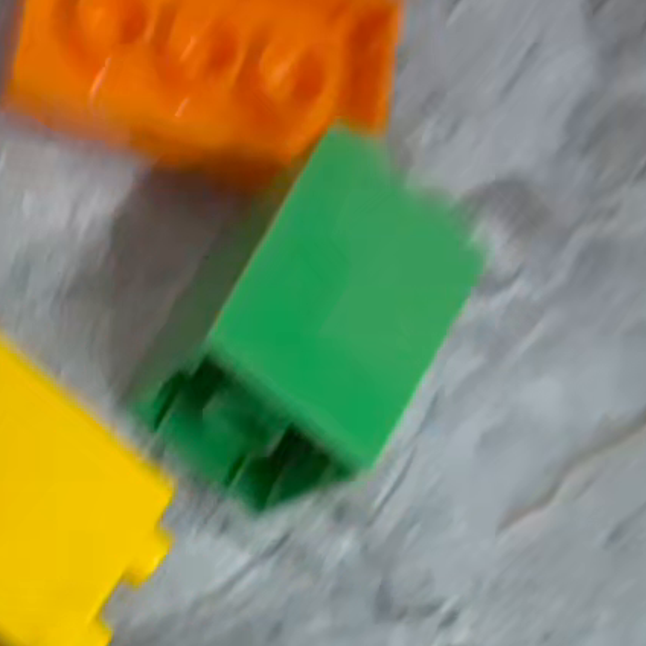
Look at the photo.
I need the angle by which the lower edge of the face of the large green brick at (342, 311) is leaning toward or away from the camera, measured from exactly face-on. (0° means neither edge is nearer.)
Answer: 22 deg toward
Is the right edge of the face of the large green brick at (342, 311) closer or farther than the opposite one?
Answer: farther
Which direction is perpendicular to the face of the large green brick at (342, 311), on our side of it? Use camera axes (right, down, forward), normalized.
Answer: x=0.51, y=-0.31, z=-0.80
